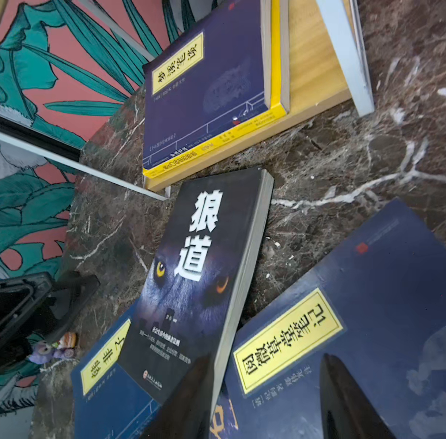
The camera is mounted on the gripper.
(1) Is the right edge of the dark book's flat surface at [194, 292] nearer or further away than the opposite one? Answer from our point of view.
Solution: nearer
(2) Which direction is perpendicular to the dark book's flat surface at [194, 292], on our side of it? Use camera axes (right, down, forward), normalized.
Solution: (-0.70, -0.39, -0.60)
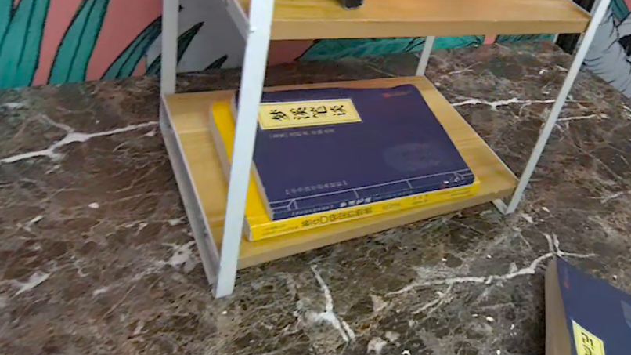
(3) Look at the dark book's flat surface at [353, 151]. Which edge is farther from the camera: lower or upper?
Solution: upper
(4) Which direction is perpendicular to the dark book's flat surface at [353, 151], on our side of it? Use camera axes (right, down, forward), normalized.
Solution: (0.15, -0.70, -0.70)
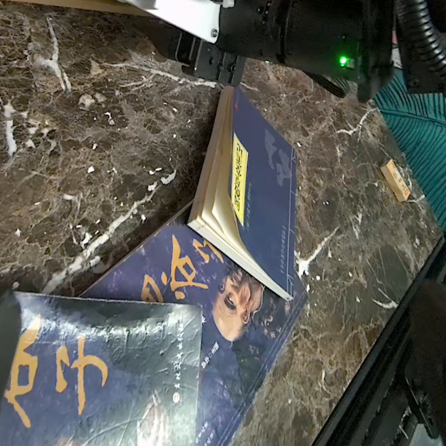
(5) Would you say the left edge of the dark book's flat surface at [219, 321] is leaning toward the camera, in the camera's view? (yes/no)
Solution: yes
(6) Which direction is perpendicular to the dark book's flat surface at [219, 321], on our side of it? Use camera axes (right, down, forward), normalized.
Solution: (0.67, -0.24, -0.70)
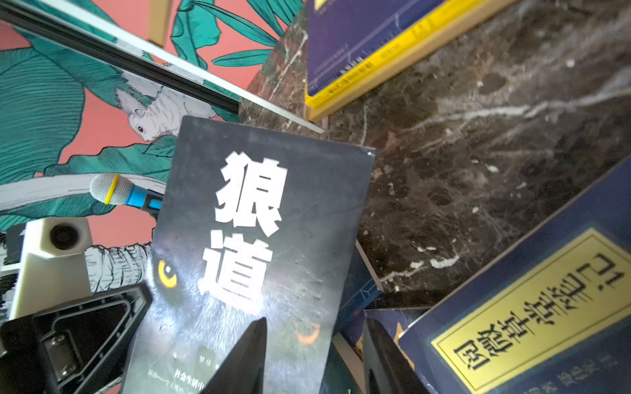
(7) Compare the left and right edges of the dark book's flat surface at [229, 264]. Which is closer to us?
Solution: right
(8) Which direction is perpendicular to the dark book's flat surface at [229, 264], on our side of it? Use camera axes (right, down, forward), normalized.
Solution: (-0.27, -0.07, -0.96)
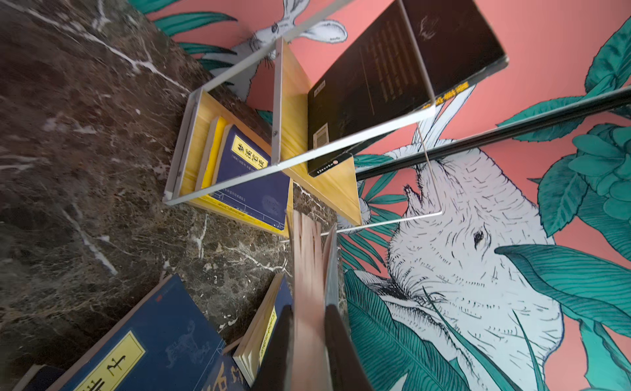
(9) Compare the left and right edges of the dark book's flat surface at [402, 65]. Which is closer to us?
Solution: right
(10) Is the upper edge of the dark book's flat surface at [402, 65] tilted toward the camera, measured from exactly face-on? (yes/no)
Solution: no
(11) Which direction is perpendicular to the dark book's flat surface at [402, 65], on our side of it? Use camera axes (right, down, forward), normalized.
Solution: (-0.72, -0.25, -0.65)
